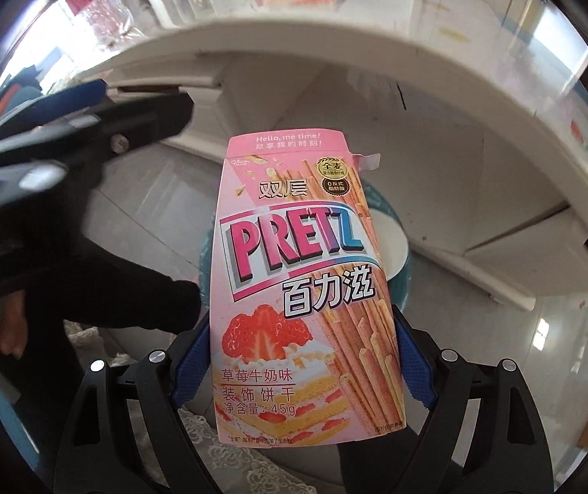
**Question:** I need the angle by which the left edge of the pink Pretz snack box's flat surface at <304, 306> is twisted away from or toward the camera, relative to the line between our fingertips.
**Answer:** 1° toward

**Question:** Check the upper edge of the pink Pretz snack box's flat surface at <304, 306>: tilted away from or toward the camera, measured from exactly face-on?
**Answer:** away

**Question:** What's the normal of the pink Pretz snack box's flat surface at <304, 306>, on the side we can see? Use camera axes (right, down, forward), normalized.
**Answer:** [-0.02, -0.43, -0.90]

